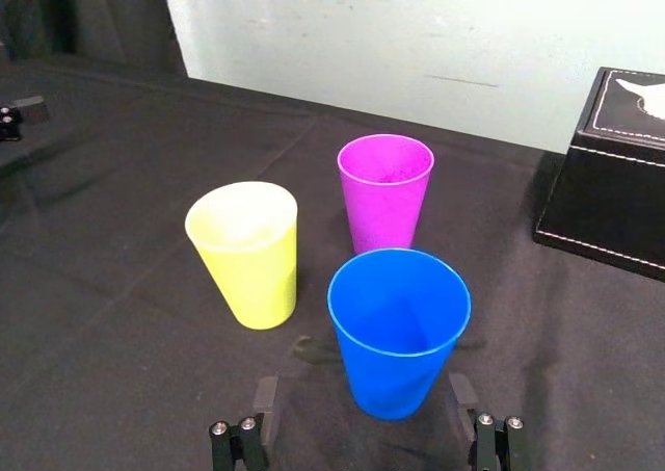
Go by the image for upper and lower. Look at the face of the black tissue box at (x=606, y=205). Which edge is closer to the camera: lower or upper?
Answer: upper
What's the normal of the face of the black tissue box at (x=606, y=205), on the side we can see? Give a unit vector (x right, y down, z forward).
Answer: x=-0.51, y=0.61, z=-0.61
